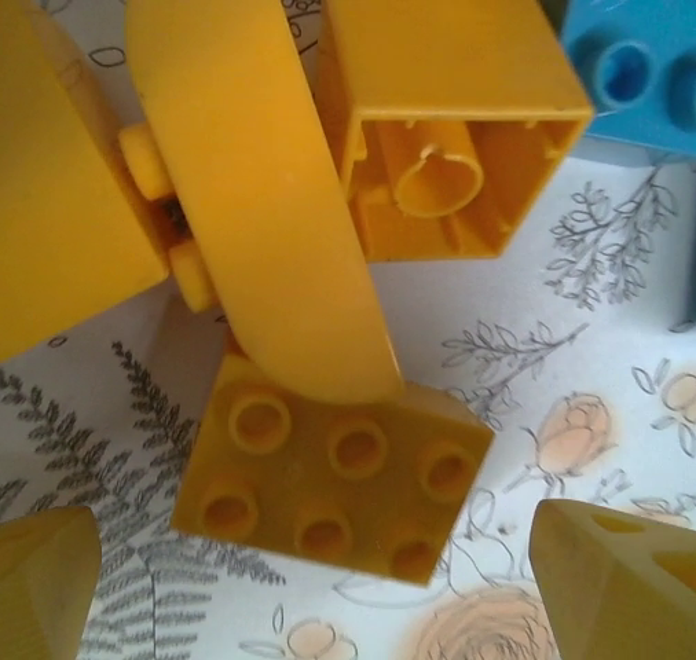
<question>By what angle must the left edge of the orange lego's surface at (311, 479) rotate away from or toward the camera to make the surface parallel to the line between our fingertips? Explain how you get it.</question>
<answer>Normal (right, down, forward): (0.18, 0.20, -0.96)
Line between the fingertips: (1.00, -0.02, 0.07)
Result: turn it 7 deg away from the camera</answer>
